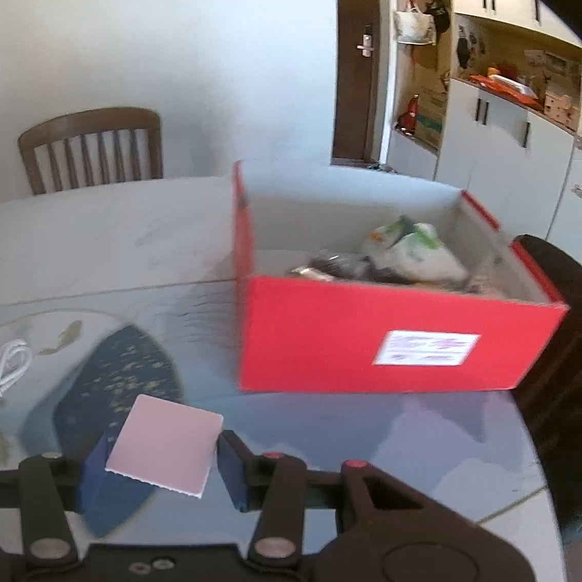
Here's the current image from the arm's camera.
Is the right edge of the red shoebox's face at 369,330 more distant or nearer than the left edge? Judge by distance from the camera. more distant
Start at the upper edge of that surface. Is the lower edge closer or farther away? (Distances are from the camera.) farther away
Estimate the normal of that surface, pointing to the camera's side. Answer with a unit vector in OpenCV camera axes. x=0.10, y=0.65, z=-0.75
